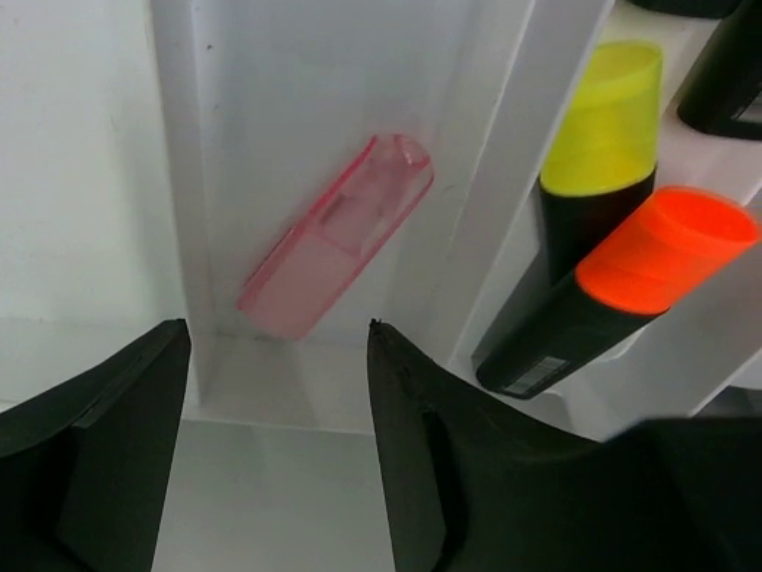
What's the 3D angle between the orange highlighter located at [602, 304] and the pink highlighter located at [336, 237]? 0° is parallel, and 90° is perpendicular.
24°
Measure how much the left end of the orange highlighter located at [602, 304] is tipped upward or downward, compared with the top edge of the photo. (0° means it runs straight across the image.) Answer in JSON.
{"direction": "down", "degrees": 39}
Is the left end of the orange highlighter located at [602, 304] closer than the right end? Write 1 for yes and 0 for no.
0
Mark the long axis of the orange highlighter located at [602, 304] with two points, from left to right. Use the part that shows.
[491, 395] and [730, 198]
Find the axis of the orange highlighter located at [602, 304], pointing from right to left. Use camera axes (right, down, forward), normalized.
[-0.26, 0.51, 0.82]
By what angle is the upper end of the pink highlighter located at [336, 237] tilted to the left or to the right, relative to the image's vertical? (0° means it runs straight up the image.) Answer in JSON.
{"direction": "right", "degrees": 40}
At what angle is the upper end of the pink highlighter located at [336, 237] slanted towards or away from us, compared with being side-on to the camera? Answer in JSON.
{"direction": "towards", "degrees": 36}
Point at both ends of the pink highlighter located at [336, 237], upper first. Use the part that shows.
[416, 141] and [259, 329]
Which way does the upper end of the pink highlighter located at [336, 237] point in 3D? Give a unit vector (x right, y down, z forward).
[0.58, -0.59, -0.57]
